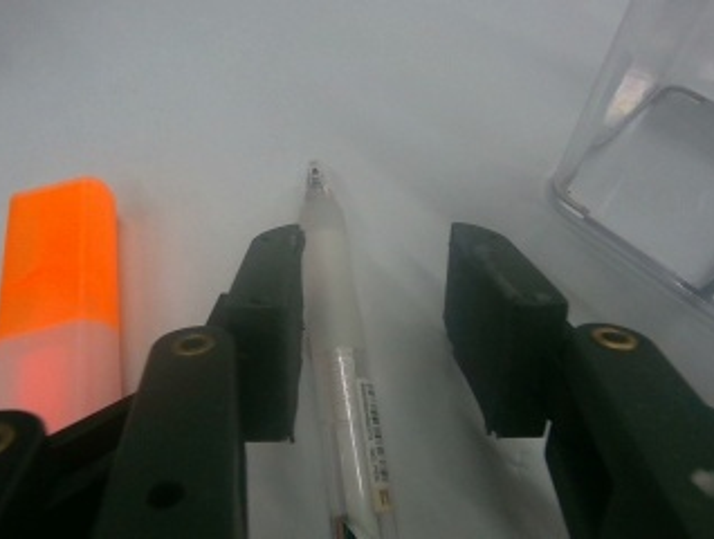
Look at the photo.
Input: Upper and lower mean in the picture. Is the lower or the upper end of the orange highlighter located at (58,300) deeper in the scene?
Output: upper
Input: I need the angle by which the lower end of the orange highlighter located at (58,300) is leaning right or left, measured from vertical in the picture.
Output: left by 4°
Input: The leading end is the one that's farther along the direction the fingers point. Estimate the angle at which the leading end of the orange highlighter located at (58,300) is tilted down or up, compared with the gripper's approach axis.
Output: up by 43°
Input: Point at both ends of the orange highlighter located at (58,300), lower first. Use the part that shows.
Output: (49,430) and (67,174)
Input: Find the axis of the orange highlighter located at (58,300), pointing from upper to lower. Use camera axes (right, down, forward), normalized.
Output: (0.23, 0.85, -0.47)
